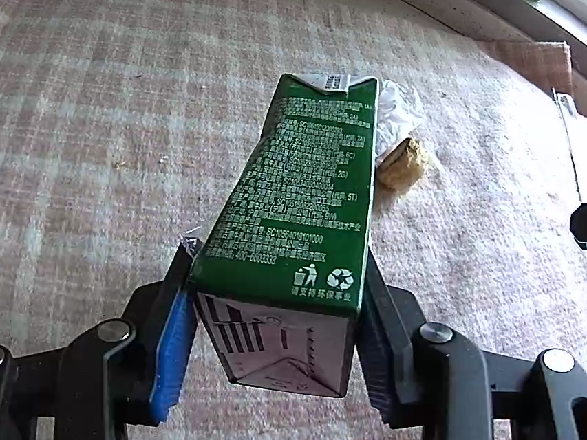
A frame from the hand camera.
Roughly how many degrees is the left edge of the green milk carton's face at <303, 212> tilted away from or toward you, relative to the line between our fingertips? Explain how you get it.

Normal (right, down, forward): x=0.00, y=-0.60, z=-0.80
Line between the fingertips: x=1.00, y=0.00, z=0.07
Result: Away by 3°

